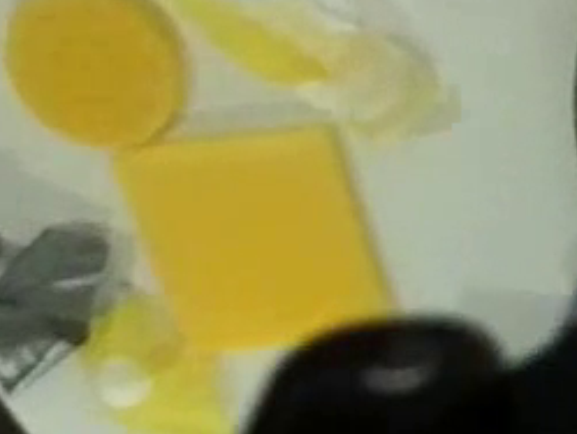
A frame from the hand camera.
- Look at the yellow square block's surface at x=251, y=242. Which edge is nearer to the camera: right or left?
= Right
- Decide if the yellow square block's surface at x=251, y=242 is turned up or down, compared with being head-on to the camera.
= Down
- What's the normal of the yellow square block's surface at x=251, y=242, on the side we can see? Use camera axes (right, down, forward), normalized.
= (-0.43, 0.46, -0.78)
